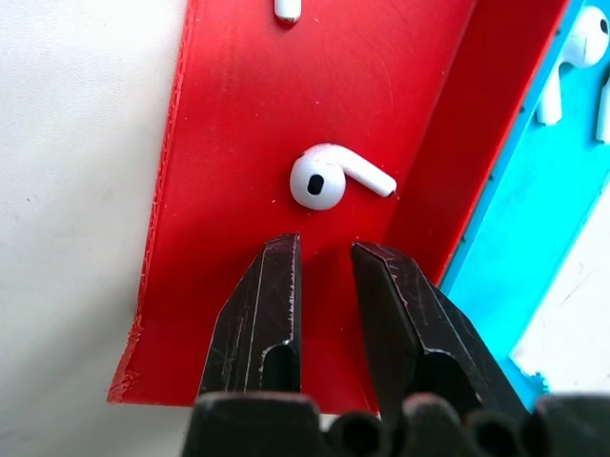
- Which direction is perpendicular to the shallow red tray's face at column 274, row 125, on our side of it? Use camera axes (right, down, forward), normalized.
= x=0.21, y=0.34, z=-0.92
